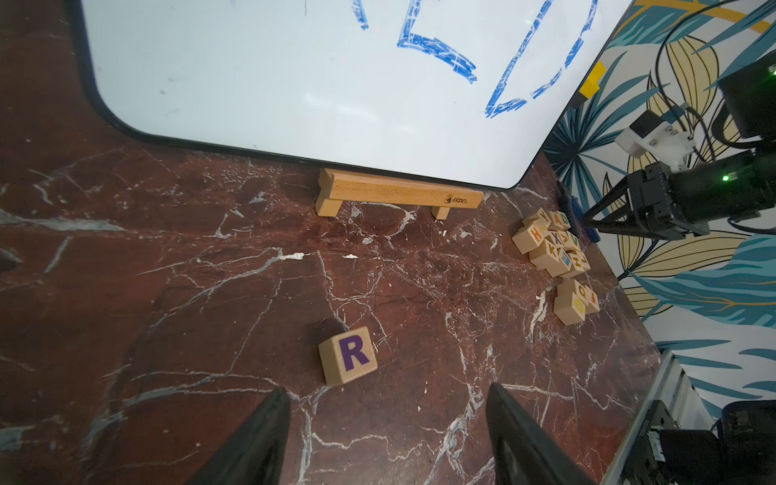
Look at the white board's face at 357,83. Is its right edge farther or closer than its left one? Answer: farther
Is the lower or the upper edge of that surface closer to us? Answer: upper
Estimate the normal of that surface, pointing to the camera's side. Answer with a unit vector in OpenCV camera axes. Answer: x=0.48, y=0.62, z=-0.62
